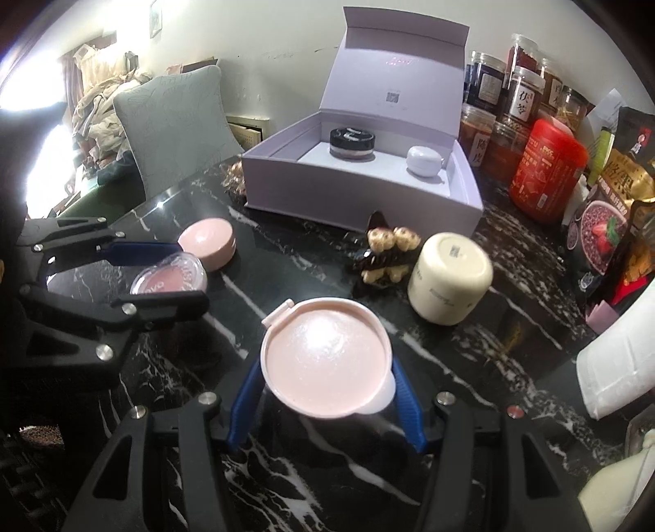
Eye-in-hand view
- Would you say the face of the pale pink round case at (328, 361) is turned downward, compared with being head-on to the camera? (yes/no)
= no
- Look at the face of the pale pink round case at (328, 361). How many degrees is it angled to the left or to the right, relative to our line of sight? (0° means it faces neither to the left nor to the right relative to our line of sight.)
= right by 2 degrees
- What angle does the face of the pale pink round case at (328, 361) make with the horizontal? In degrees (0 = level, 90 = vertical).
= 2 degrees
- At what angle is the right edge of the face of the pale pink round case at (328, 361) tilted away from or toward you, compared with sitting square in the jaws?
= away by 1 degree
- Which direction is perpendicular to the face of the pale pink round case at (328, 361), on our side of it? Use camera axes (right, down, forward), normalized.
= [0.02, -0.66, -0.75]
